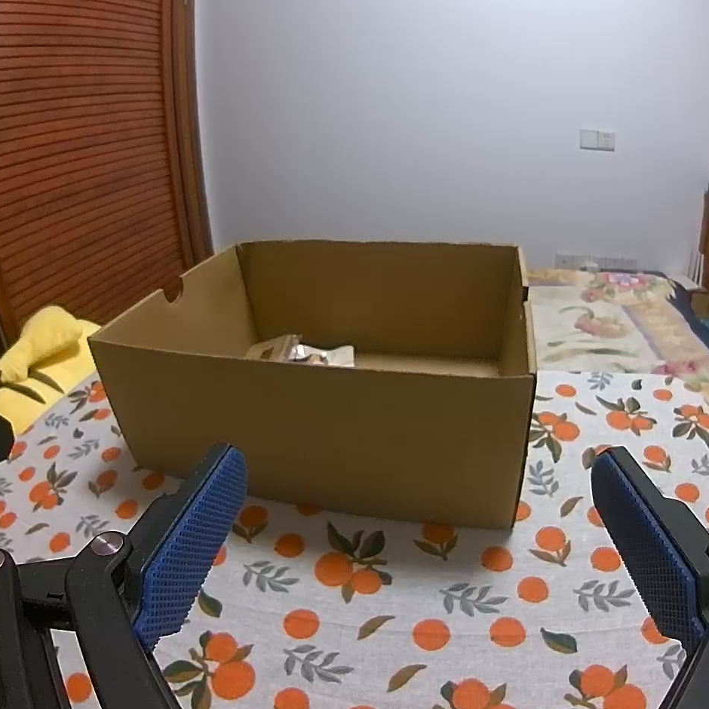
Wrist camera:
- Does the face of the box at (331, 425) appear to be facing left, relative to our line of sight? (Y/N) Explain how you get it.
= Normal (right, down, forward): (-0.27, 0.52, -0.81)
Result: Y
